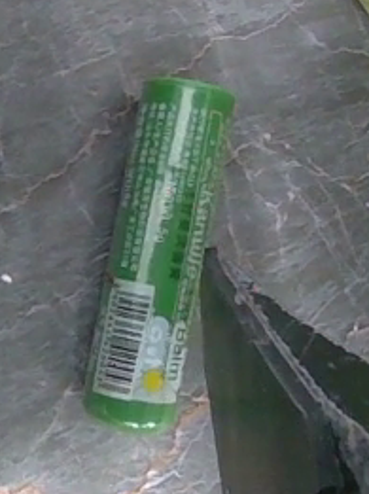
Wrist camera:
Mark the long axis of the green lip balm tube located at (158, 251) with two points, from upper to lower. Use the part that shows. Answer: (197, 81) and (118, 425)
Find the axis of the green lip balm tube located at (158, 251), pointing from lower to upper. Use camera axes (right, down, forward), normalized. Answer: [0.22, -0.97, 0.11]
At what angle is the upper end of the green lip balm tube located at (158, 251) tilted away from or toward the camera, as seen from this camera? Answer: 6 deg away from the camera.
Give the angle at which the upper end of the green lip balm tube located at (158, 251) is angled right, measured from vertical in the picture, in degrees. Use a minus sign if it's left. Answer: 13
